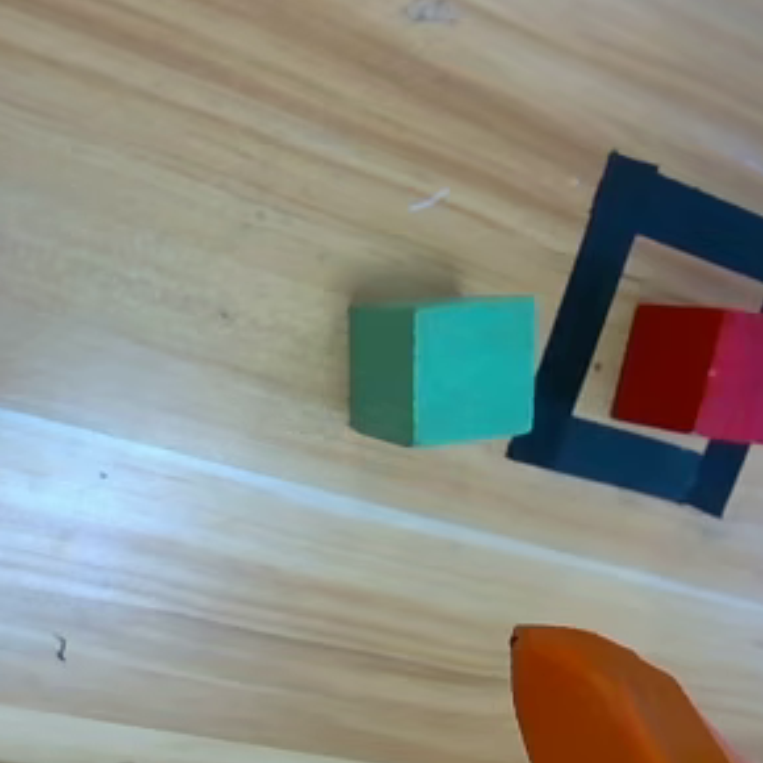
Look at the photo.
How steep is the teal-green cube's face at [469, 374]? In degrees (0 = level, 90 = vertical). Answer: 0 degrees
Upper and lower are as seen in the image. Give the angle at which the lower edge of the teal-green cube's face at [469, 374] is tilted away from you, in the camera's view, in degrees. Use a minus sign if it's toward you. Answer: 7
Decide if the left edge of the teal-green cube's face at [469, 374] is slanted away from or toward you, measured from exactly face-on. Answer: Toward
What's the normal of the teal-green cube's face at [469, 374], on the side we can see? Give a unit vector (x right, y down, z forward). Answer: (0.47, 0.10, -0.88)
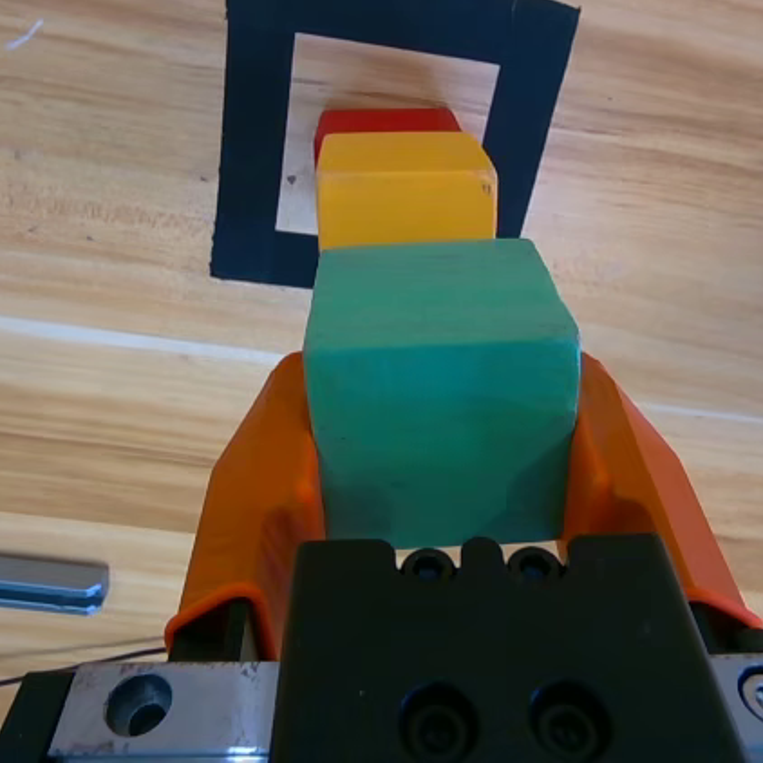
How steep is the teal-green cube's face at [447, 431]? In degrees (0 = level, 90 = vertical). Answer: 3 degrees
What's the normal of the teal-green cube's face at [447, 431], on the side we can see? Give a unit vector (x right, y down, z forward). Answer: (0.02, 0.47, -0.88)
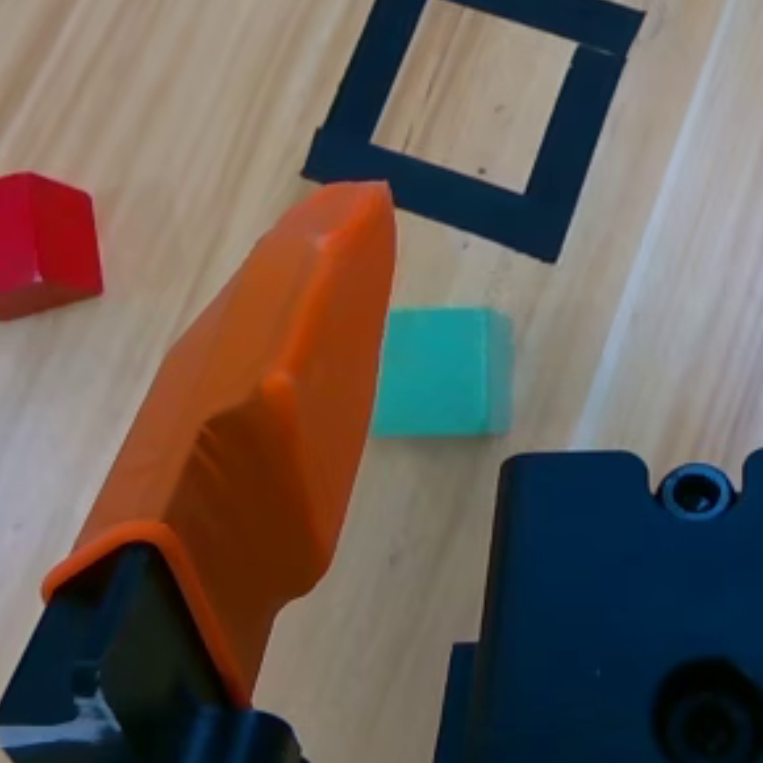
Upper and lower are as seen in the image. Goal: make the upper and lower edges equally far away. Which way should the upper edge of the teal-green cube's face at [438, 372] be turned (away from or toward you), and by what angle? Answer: Turn it 2 degrees toward me
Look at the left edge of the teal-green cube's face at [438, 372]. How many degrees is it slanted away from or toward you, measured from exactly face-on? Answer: 15 degrees away
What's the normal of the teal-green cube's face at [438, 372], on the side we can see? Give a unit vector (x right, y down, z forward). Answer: (-0.30, -0.03, -0.95)
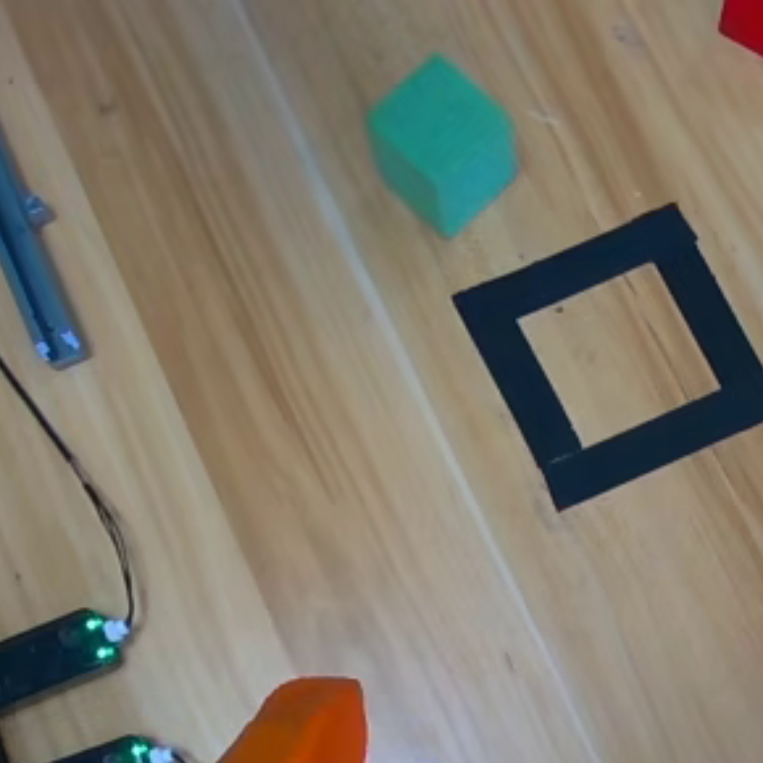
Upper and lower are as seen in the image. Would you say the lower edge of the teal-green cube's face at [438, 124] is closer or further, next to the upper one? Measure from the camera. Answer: Closer
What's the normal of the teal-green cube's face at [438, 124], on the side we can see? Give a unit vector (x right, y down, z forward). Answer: (-0.15, -0.38, -0.91)
